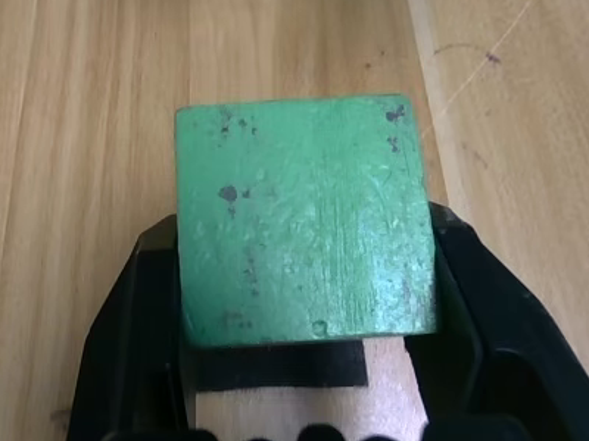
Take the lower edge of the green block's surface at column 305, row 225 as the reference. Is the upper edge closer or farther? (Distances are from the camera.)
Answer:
farther
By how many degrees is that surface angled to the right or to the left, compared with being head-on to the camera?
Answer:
7 deg to the right
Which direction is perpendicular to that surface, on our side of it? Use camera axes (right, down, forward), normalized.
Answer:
(0.10, -0.23, -0.97)
